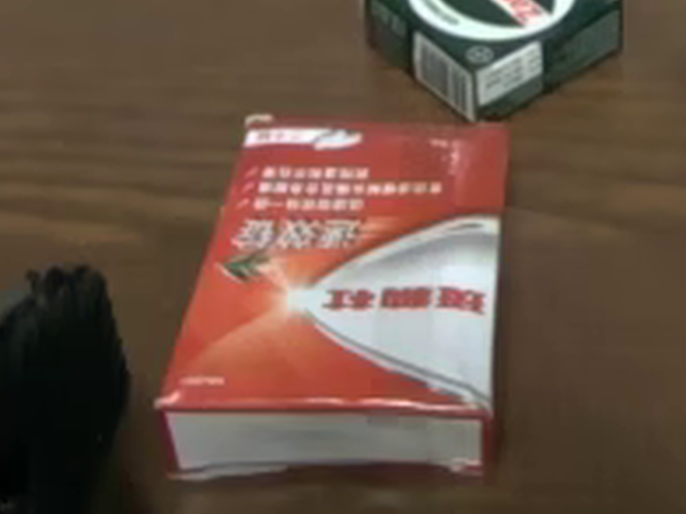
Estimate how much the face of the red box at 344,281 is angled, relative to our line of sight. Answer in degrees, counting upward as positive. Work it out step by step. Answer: Normal (right, down, forward): [-0.12, -0.63, -0.76]
Result: 39
